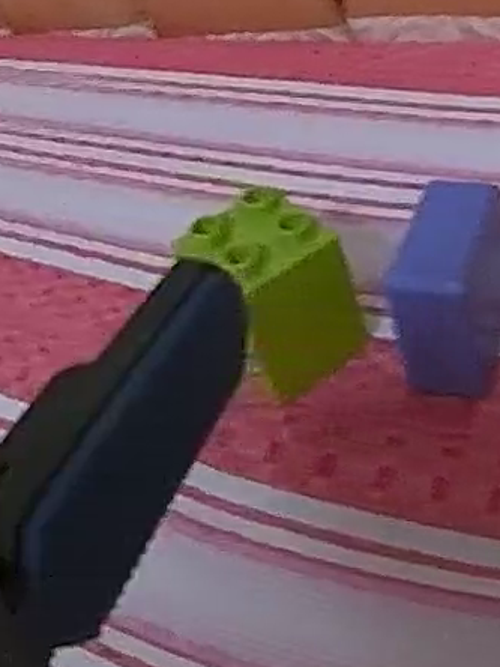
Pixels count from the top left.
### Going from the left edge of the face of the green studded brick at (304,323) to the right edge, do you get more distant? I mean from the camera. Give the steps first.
Normal (right, down, forward): (0.49, 0.48, -0.73)
Result: yes

